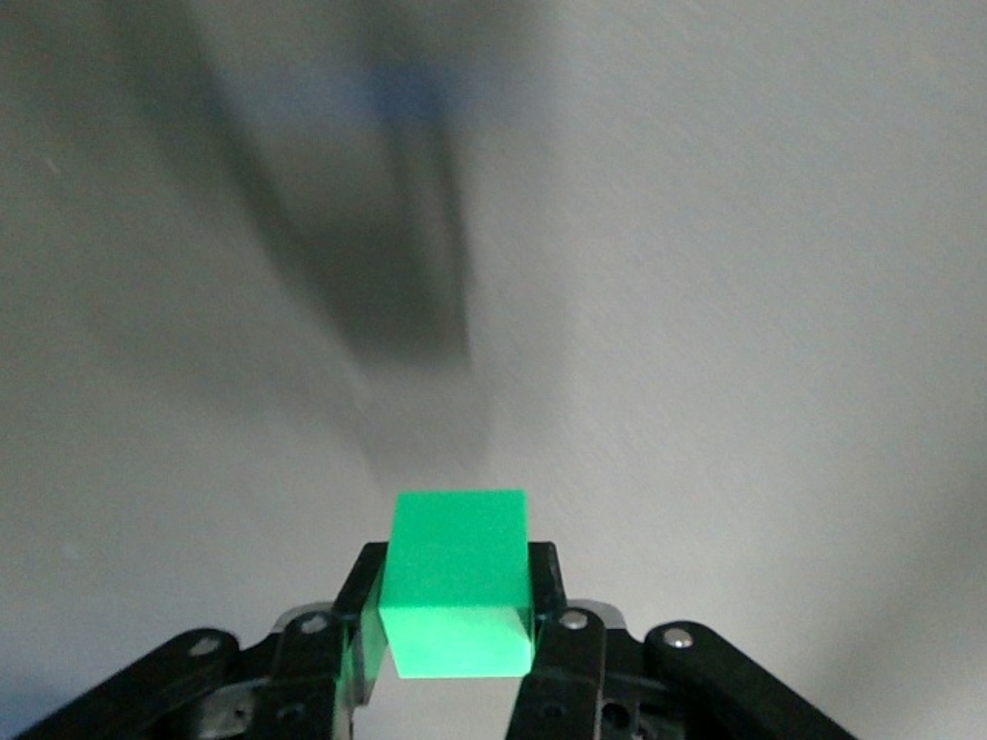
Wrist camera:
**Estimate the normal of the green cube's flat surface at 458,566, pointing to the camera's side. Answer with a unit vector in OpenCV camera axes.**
x=-0.02, y=-0.79, z=-0.61

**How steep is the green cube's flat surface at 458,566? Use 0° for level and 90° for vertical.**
86 degrees

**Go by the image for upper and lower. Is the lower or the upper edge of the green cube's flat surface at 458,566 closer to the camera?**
lower

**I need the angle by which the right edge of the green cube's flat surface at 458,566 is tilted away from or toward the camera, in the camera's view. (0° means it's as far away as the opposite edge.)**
toward by 4 degrees

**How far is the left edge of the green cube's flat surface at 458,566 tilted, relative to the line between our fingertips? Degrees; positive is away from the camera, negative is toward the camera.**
0

